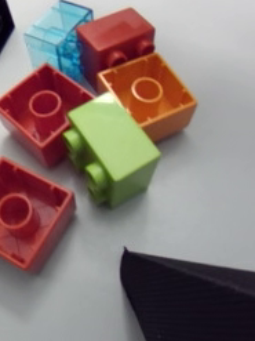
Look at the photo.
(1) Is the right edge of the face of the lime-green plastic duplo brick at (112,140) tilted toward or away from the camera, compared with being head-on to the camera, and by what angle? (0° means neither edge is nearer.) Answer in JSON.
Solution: {"direction": "away", "degrees": 3}
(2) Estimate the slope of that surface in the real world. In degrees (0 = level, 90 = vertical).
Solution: 1 deg.
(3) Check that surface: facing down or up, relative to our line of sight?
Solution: Up.
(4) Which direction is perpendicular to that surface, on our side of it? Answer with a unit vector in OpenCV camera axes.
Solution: x=0.10, y=-0.41, z=-0.91
